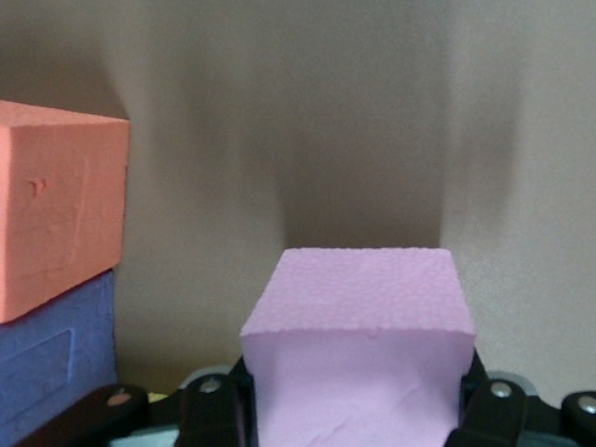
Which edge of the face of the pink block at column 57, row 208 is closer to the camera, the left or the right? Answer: left
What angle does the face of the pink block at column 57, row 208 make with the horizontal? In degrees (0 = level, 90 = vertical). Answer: 89°
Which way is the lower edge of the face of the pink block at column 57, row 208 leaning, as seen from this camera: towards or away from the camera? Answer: away
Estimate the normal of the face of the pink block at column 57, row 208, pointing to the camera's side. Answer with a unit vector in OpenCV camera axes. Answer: [0.96, 0.17, -0.21]
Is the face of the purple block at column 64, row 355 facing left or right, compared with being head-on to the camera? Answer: right
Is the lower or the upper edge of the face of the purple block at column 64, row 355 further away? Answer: lower
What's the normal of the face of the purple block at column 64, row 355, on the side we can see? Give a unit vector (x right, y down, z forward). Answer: [0.97, 0.08, -0.22]
